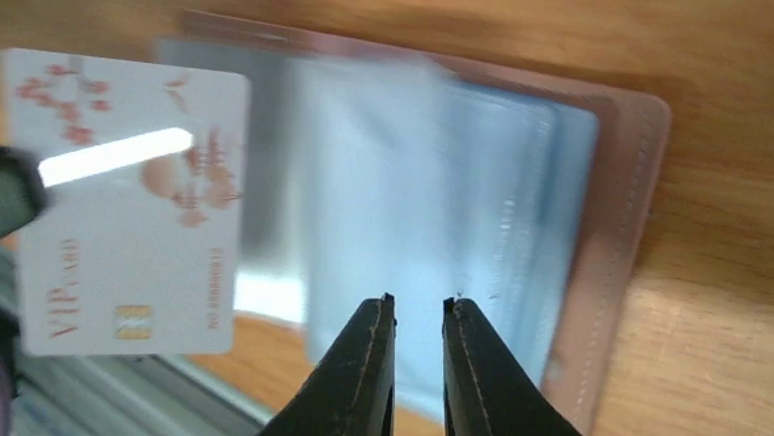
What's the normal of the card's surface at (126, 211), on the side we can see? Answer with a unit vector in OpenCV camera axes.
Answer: (0.14, 0.41, -0.90)
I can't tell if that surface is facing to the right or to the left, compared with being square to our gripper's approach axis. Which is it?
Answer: To the right
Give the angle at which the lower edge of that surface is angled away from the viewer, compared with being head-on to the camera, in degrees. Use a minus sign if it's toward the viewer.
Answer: 24
